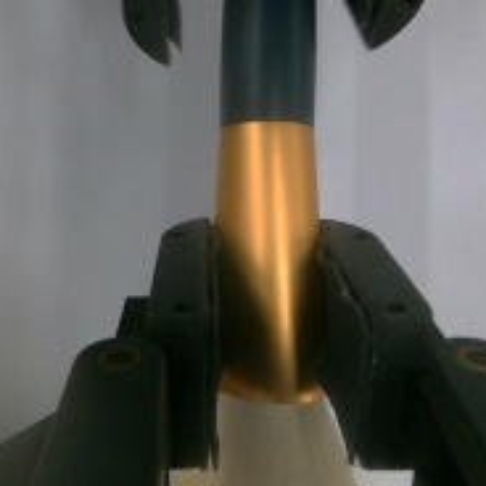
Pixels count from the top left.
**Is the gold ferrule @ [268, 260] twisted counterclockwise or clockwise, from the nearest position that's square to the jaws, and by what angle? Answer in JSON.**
{"direction": "CCW", "degrees": 4}

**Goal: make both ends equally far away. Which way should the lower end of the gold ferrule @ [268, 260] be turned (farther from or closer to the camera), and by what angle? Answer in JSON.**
{"turn": "closer", "degrees": 5}

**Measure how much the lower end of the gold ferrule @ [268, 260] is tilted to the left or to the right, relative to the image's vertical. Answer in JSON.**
{"direction": "right", "degrees": 3}

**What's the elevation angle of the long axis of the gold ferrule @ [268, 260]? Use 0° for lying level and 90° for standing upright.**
3 deg

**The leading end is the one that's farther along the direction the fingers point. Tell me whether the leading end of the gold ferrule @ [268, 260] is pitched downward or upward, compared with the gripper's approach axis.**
up

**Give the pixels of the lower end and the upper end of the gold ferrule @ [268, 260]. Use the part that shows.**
[276, 402] and [261, 121]

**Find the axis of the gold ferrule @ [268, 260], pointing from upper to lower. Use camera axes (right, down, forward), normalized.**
x=0.05, y=1.00, z=0.05

